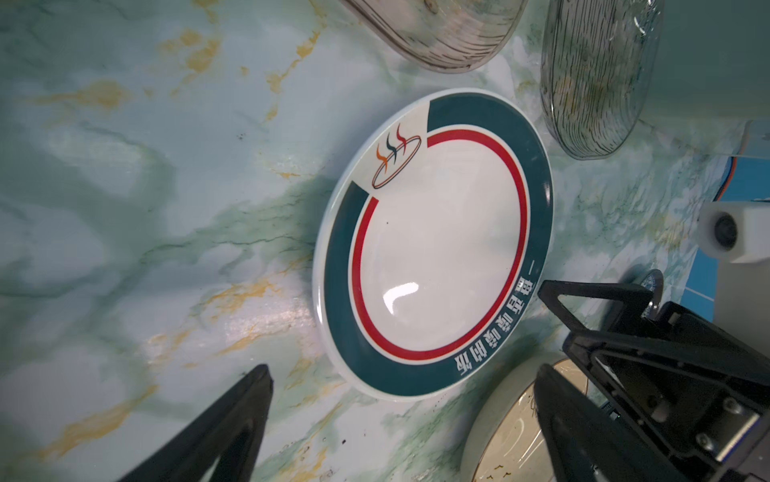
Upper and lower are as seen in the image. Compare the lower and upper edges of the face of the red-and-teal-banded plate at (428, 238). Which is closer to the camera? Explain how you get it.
Normal (right, down, forward): x=0.48, y=0.30, z=-0.83
Result: Upper

